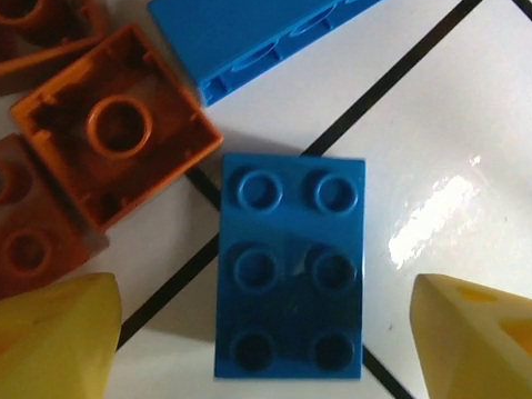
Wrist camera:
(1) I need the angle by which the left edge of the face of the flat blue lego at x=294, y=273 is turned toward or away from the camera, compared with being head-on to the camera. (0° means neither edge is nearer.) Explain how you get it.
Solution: Normal (right, down, forward): [0.05, 0.03, -1.00]
Result: Toward the camera by 7 degrees
